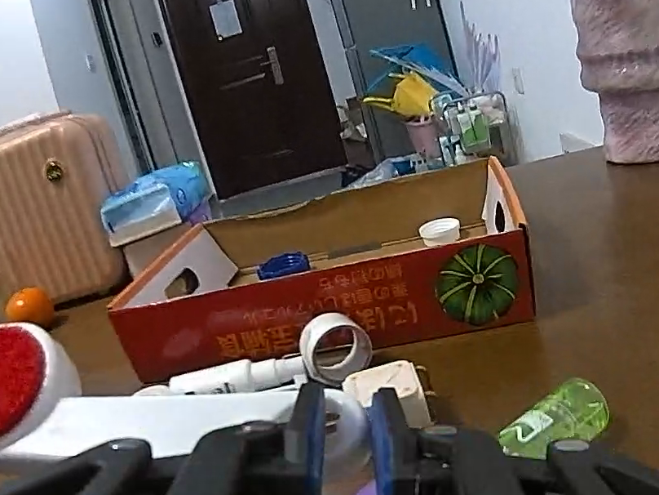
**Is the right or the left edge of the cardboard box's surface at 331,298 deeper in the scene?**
Left

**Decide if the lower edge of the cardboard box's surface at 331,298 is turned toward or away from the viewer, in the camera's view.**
Away

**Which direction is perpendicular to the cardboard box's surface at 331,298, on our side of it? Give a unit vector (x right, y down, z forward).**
x=-0.15, y=0.38, z=-0.91

